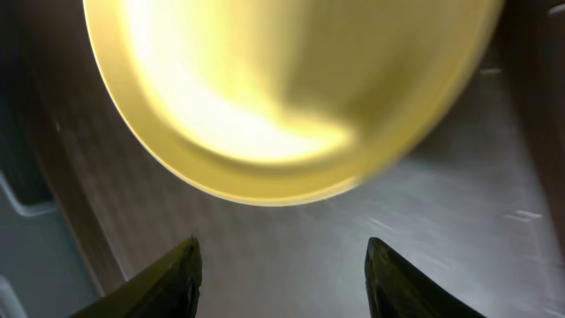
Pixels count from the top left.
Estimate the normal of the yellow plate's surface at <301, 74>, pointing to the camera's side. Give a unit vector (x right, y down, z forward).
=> (-0.37, 0.23, -0.90)
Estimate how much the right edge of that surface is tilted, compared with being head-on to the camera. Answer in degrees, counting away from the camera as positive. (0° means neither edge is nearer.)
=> -18
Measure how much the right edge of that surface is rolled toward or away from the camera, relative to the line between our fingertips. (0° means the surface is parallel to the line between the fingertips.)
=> 22 deg toward
